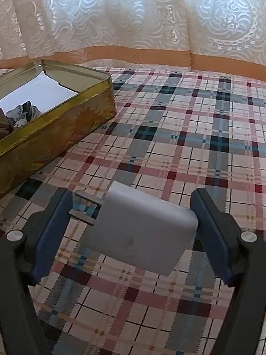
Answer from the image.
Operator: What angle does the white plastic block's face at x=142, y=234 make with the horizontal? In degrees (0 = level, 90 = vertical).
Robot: 45°
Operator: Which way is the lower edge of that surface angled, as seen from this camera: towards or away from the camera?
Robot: away from the camera
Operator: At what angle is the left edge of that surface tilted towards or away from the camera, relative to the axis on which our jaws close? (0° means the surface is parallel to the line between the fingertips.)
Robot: away from the camera by 6°
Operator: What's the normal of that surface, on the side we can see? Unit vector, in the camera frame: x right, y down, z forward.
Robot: (-0.09, 0.07, -0.99)
